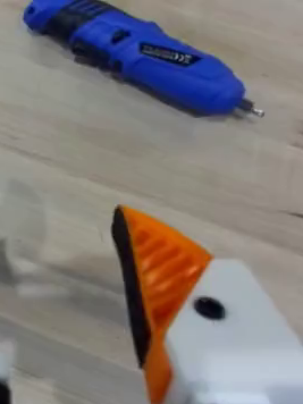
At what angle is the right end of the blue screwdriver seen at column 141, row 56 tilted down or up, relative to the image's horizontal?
24 degrees down
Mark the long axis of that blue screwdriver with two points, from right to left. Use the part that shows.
column 265, row 112 and column 27, row 5
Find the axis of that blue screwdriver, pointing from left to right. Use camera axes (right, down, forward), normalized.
x=0.87, y=0.47, z=0.13
